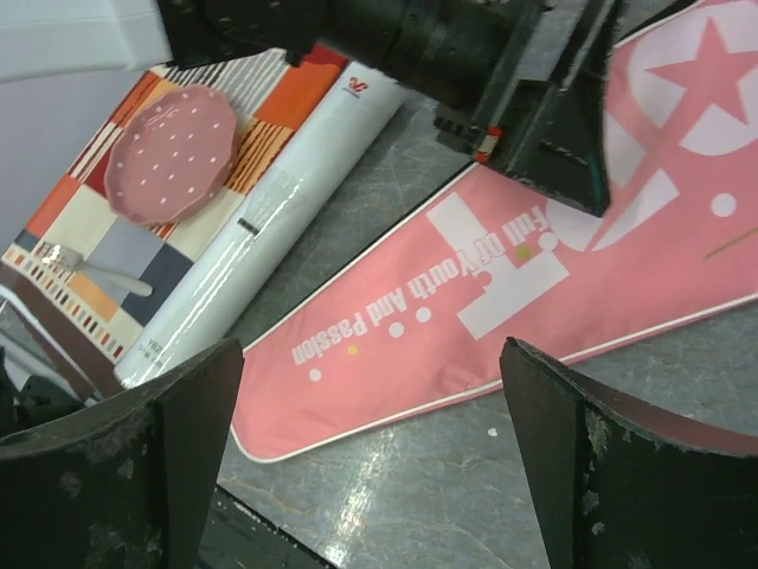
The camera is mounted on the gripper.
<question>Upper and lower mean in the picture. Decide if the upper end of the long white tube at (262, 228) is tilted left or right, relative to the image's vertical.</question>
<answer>Right</answer>
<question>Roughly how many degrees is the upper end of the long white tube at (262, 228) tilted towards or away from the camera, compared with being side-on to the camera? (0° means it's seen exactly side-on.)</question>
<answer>Away from the camera by 2 degrees</answer>
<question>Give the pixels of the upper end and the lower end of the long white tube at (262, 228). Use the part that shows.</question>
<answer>(385, 70) and (136, 393)</answer>
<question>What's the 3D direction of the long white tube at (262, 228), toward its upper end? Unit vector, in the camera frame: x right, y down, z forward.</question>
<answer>(0.59, -0.80, 0.09)</answer>
